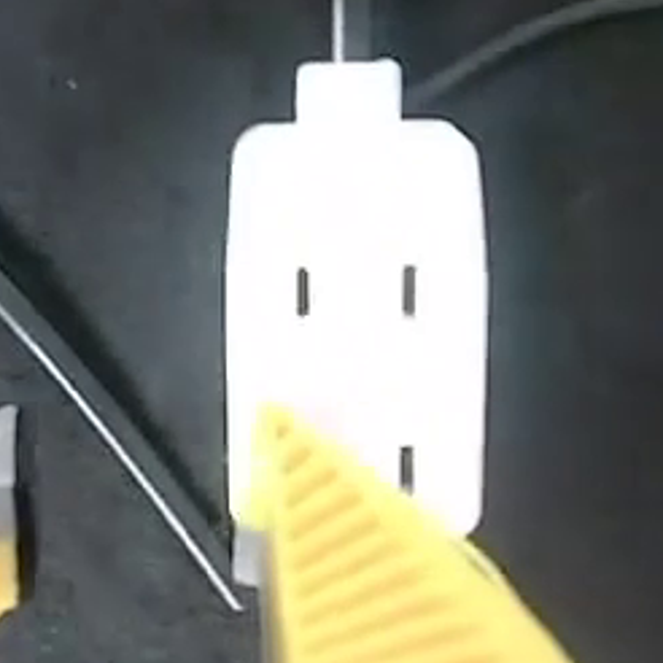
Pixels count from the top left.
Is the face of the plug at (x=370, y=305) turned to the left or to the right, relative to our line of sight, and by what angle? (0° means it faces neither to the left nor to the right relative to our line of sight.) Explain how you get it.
Normal (right, down, forward): (0.04, 0.13, -0.99)
Result: right by 4 deg
